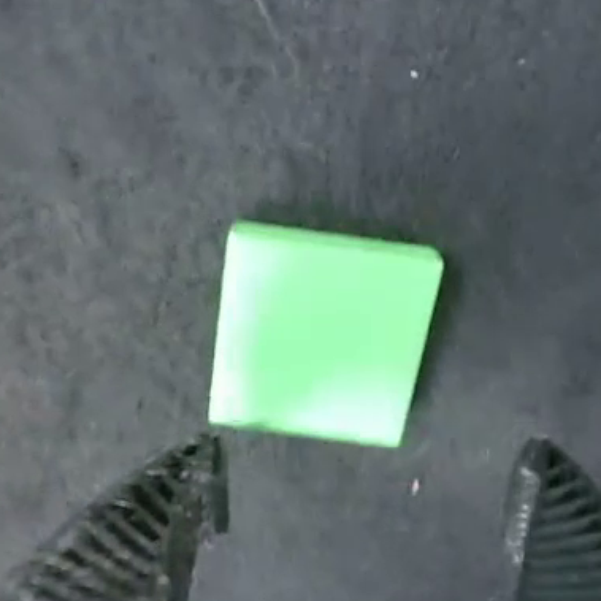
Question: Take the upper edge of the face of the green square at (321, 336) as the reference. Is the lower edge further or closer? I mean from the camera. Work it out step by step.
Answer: Normal (right, down, forward): x=-0.02, y=0.34, z=-0.94
Result: Further.

